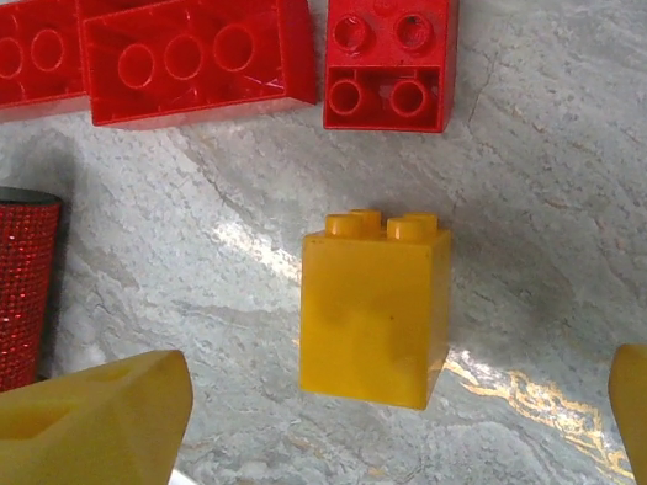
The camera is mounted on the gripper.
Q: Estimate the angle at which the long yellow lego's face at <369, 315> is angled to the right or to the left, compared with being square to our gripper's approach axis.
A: left by 15 deg
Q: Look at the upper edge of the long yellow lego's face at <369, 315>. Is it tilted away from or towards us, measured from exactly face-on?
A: towards
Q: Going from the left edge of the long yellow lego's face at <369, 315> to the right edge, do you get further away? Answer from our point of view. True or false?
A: false
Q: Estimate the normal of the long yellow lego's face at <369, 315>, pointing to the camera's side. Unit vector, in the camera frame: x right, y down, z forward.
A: x=-0.38, y=0.15, z=-0.91
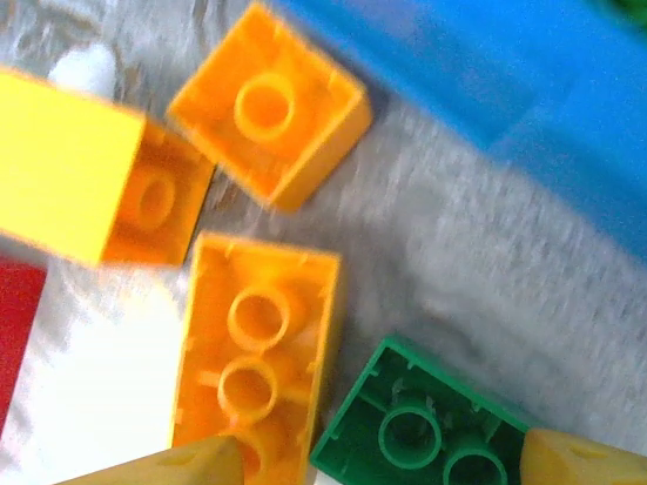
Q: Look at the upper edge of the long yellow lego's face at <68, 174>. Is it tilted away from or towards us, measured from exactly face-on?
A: away
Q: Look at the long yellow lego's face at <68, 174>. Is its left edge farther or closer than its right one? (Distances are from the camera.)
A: farther
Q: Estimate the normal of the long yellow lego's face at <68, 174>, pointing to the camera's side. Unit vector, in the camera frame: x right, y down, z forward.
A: x=-0.21, y=-0.08, z=-0.97
